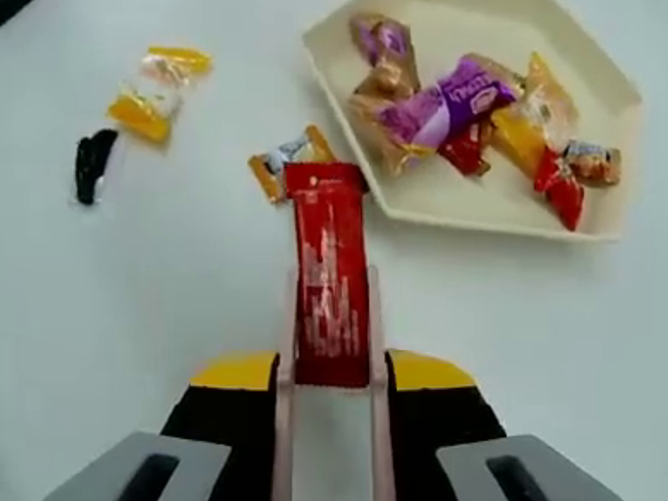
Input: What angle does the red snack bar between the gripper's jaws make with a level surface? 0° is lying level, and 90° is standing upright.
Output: 3 deg.
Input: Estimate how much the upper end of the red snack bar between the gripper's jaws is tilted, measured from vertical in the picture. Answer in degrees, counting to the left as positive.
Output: 3
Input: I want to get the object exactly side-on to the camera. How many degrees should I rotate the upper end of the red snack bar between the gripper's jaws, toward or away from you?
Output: Turn it toward me by 17 deg.
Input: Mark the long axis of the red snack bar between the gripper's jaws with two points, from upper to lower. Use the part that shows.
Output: <326, 162> and <336, 388>
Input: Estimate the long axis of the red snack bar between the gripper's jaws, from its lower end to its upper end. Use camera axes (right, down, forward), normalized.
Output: x=-0.04, y=-0.94, z=0.34
